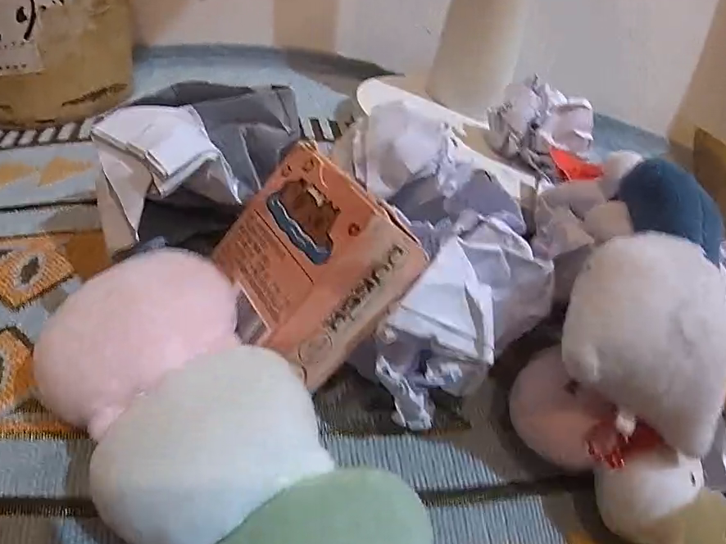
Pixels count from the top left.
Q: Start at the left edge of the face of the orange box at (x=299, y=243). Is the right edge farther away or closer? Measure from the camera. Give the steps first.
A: Normal (right, down, forward): (-0.46, -0.27, -0.85)
Result: Closer.
